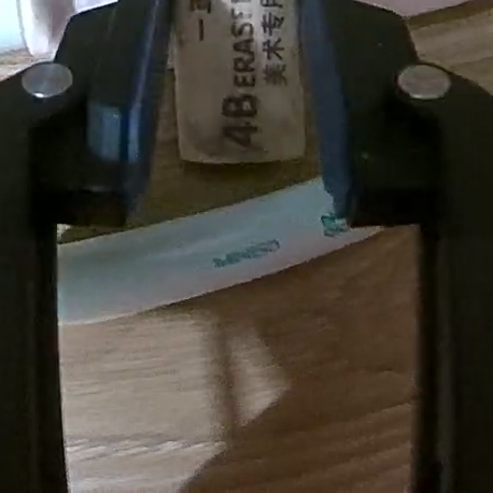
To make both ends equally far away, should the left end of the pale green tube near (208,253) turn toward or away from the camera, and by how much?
turn it away from the camera by 6 degrees
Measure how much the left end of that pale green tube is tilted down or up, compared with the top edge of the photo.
down by 15 degrees
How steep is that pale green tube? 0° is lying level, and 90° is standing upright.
3 degrees
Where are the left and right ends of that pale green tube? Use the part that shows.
(50,287) and (362,201)
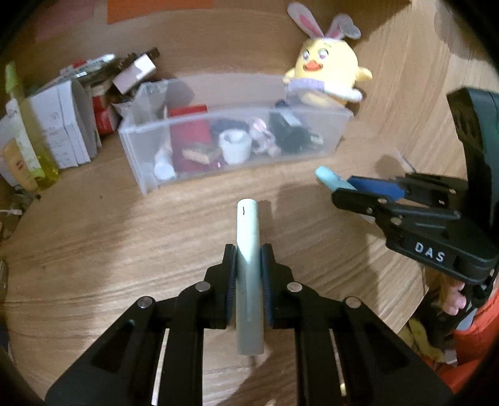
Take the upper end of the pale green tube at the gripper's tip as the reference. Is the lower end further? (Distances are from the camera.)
no
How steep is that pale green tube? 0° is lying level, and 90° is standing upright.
9 degrees
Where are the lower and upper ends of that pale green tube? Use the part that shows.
(251,355) and (246,198)
